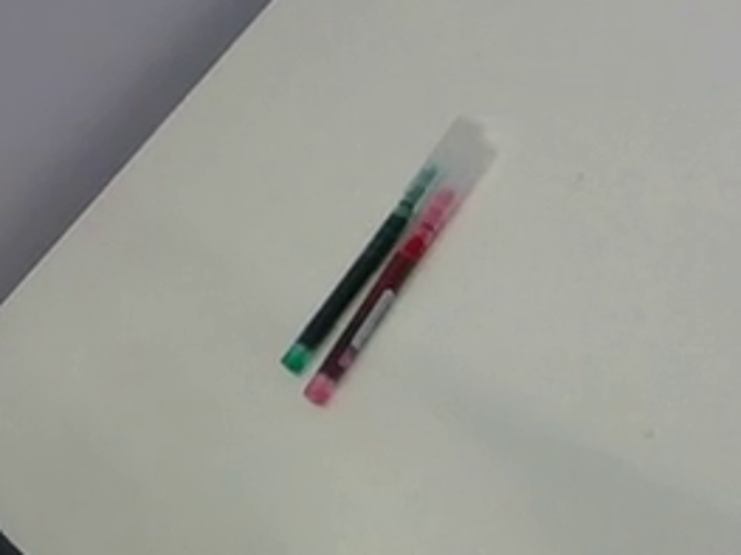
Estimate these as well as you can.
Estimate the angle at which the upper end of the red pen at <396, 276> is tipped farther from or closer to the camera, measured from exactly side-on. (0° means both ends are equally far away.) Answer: 21 degrees farther from the camera
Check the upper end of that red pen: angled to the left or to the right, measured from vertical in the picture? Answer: To the right
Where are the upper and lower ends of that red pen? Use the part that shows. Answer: <484, 142> and <312, 402>
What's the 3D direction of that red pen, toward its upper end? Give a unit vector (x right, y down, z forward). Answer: [0.50, -0.80, 0.34]
